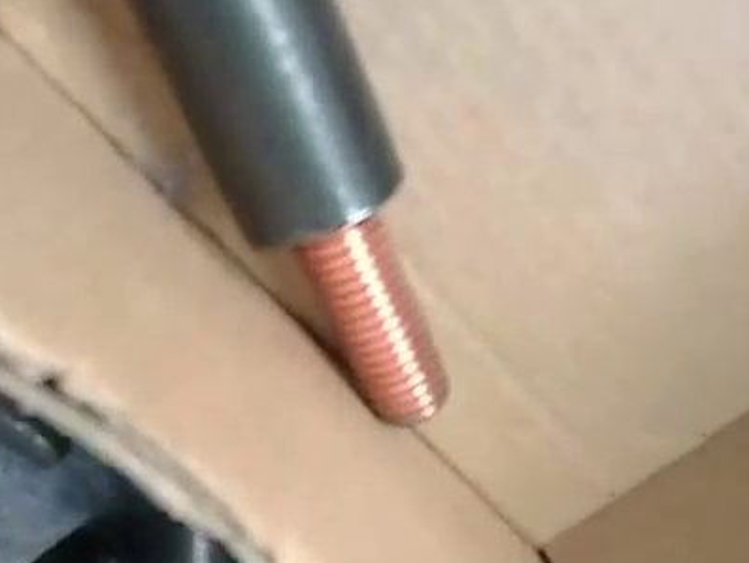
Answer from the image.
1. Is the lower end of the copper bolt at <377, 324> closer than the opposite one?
No
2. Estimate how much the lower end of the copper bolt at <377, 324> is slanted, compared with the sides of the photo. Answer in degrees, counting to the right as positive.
24
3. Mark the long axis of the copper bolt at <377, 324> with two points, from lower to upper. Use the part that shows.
<420, 421> and <335, 227>
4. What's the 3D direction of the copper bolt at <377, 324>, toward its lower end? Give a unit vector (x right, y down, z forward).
(0.36, 0.82, 0.44)
